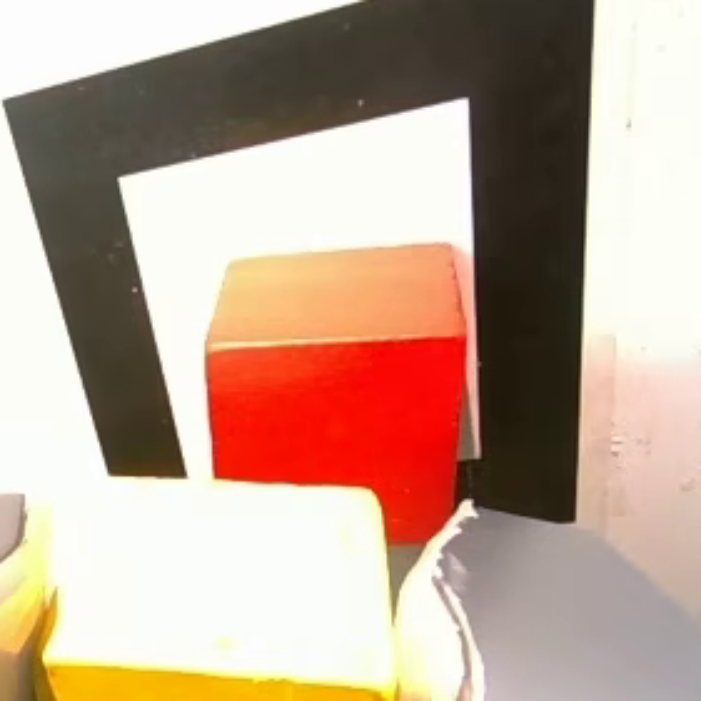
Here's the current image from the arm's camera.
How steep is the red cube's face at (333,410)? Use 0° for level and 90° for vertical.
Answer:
2°
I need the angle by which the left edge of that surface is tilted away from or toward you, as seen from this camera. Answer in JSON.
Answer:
{"direction": "none", "degrees": 0}
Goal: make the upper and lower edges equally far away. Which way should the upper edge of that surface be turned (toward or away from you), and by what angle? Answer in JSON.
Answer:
{"turn": "away", "degrees": 27}
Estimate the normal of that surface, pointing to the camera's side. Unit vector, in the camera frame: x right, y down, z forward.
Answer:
[0.01, 0.40, -0.92]
